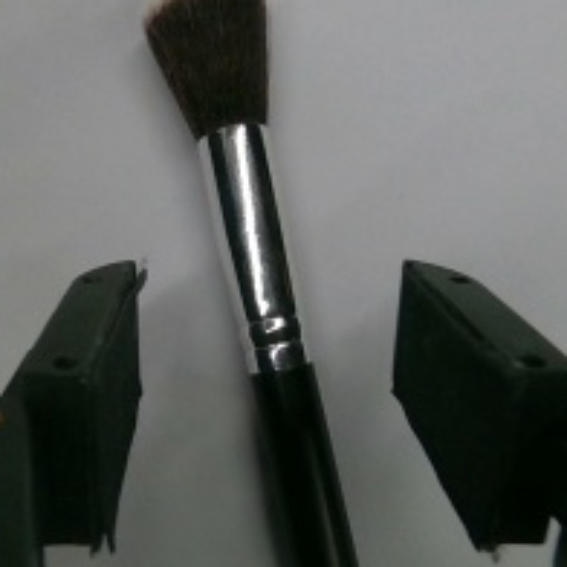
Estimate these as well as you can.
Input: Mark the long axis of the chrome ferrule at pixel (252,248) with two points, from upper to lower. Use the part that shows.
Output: (228,126) and (276,370)
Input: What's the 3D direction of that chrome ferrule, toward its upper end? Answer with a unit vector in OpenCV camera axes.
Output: [-0.20, -0.97, 0.12]
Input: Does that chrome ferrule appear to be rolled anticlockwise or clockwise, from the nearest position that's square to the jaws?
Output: Anticlockwise
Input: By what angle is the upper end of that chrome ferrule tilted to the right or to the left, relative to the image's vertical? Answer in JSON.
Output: {"direction": "left", "degrees": 11}
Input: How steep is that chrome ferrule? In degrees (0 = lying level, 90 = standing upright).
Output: 0°
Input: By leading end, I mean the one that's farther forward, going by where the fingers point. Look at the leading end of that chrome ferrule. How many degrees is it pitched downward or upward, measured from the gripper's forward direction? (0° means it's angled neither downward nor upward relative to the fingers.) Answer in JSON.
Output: {"direction": "up", "degrees": 63}
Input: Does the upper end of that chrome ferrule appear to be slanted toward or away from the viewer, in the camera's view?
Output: Away
